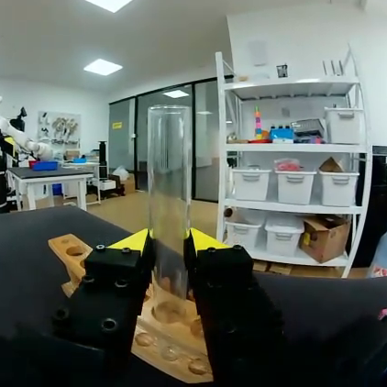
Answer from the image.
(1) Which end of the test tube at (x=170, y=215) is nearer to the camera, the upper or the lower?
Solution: upper
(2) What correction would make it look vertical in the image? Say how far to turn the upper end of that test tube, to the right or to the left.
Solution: turn it 1 deg left
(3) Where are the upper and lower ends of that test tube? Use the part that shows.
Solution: (x=172, y=106) and (x=168, y=322)
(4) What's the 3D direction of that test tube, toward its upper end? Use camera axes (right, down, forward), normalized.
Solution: (0.03, -0.98, -0.17)
